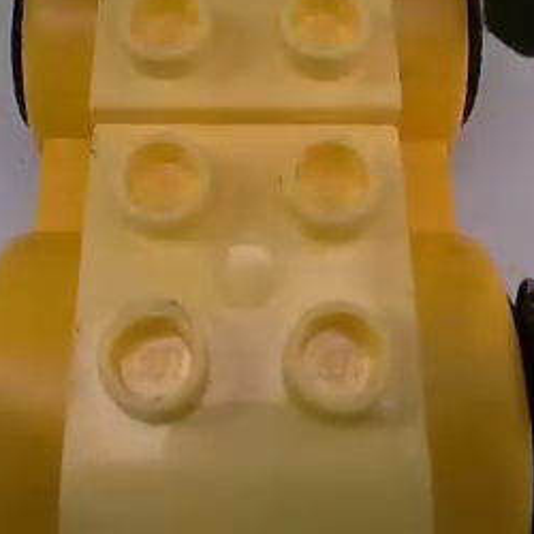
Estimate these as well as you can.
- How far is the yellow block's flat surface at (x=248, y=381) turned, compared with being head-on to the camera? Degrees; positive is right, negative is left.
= 1
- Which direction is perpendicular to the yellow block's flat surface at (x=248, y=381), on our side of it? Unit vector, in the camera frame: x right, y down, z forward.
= (0.04, -0.20, -0.98)
